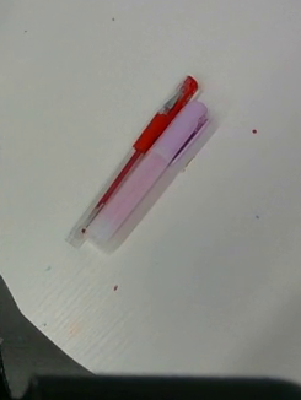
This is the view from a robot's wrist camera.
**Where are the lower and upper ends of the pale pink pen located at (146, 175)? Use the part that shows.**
(92, 239) and (204, 105)

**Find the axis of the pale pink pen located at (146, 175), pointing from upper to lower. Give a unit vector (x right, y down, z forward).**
x=-0.61, y=0.78, z=-0.14

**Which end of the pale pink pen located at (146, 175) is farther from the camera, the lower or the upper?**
The upper end

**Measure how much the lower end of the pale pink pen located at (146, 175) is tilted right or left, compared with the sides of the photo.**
40° left

